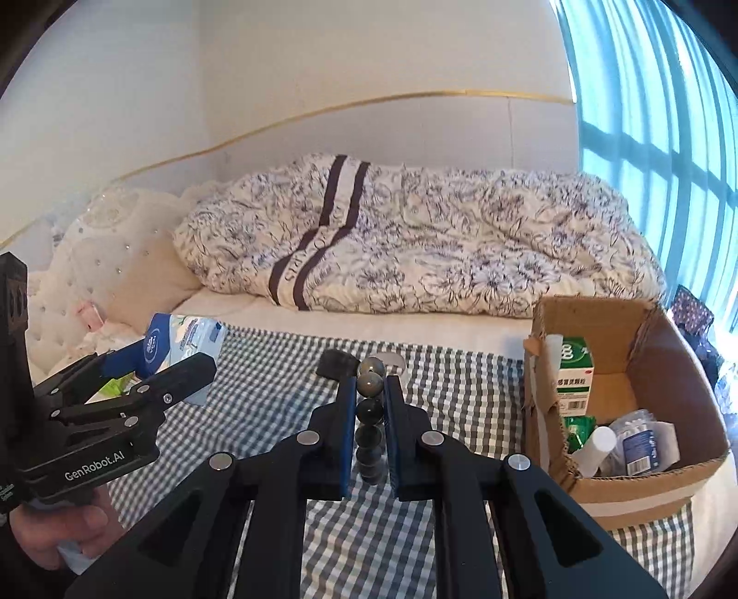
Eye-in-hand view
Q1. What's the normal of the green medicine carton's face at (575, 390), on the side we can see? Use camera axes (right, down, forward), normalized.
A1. [-0.44, 0.29, -0.85]

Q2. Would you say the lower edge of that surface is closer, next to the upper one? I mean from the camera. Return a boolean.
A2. False

